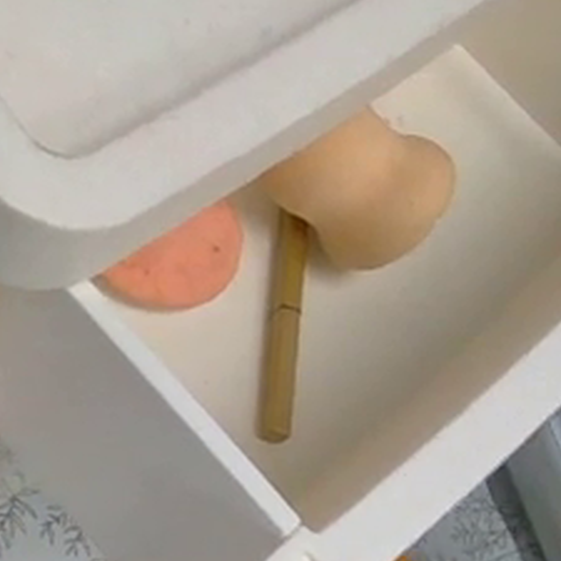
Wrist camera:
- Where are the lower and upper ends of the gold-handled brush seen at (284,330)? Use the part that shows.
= (272,442) and (295,212)
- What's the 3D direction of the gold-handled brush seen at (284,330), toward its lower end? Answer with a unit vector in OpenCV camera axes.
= x=-0.04, y=0.81, z=-0.59
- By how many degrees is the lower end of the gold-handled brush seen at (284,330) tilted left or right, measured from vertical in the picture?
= left by 6°
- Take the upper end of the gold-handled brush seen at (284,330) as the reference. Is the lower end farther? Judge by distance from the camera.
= nope
